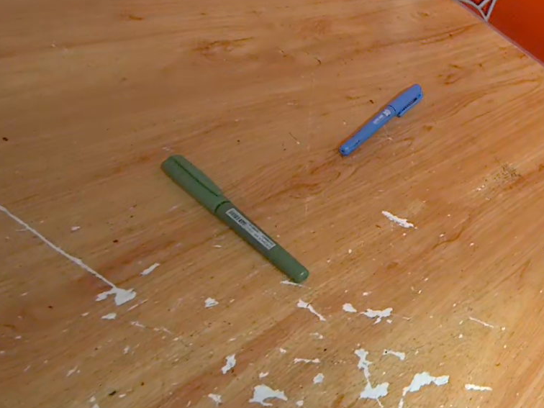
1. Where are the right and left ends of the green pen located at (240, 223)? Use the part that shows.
(304, 280) and (167, 158)
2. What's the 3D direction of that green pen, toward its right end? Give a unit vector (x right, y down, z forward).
x=0.60, y=0.59, z=-0.53
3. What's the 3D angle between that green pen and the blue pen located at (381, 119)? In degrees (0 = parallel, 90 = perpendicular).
76 deg
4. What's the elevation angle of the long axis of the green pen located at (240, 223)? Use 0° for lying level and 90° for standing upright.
2 deg
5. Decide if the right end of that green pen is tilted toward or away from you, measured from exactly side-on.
Toward
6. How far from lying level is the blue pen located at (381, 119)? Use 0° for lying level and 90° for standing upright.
1 deg
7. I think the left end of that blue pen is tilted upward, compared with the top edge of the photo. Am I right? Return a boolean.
False
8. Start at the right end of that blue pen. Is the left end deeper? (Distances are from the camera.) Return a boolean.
False
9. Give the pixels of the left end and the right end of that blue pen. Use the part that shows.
(339, 152) and (421, 88)
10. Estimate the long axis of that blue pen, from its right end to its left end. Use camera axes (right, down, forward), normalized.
x=-0.63, y=0.56, z=-0.53
